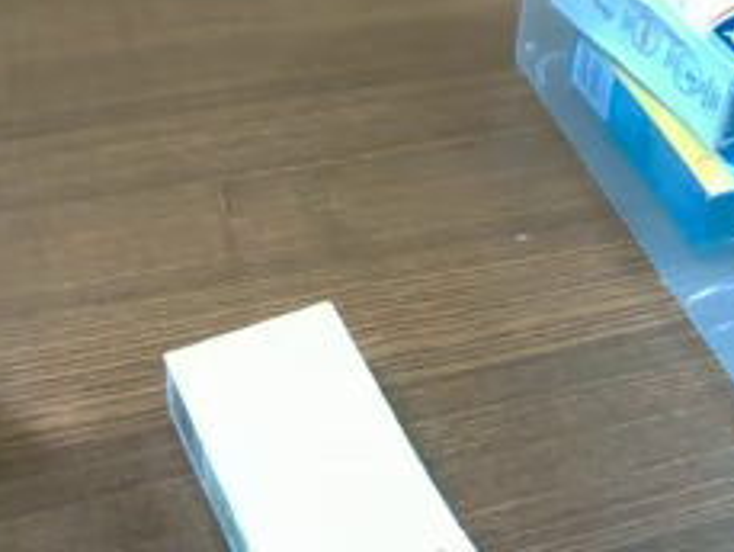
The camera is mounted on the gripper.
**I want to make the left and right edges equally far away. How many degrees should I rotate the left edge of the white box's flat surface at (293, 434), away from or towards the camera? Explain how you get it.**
Normal (right, down, forward): x=0.07, y=-0.70, z=-0.71
Result: Turn it 2 degrees away from the camera

